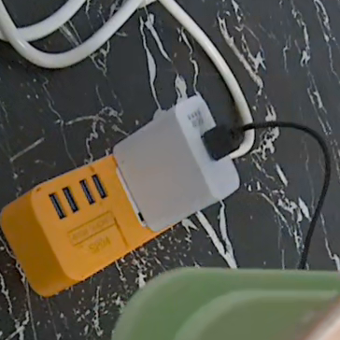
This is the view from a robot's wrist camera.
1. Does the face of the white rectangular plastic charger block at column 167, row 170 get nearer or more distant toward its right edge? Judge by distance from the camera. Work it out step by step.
Normal (right, down, forward): (-0.55, 0.26, -0.79)
Result: nearer
